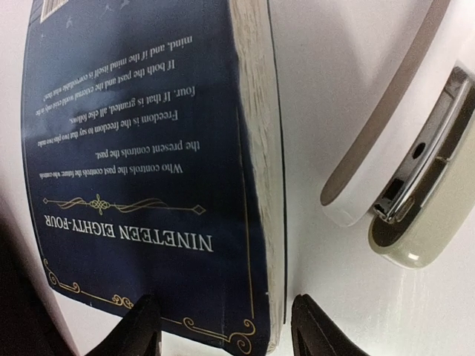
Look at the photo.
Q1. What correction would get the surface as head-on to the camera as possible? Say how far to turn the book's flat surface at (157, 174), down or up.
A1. Turn it 11° up.

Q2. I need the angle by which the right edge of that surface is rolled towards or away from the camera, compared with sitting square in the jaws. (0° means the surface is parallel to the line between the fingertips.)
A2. 20° towards.

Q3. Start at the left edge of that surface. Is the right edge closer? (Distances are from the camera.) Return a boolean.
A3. True

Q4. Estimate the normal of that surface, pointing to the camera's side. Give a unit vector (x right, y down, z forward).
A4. (-0.33, 0.16, -0.93)

